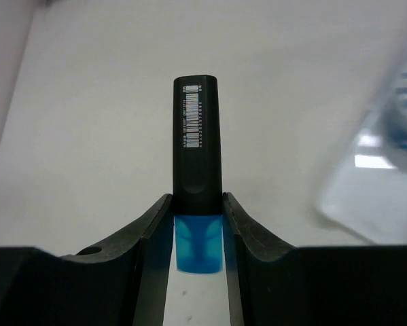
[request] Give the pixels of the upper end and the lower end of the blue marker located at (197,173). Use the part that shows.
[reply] (195,75) and (199,273)
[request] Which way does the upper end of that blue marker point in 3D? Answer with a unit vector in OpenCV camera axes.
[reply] (-0.02, -0.99, 0.11)
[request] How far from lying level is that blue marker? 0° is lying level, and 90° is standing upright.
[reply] 6°.
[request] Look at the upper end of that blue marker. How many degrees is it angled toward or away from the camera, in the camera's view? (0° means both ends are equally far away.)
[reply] Away from the camera by 5°.
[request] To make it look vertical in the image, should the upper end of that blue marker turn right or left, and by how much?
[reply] Turn it right by 1°.
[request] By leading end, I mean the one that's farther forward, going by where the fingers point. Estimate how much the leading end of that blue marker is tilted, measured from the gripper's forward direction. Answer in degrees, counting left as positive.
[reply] 1
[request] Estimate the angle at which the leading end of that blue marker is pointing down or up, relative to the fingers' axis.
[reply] Up by 34°.
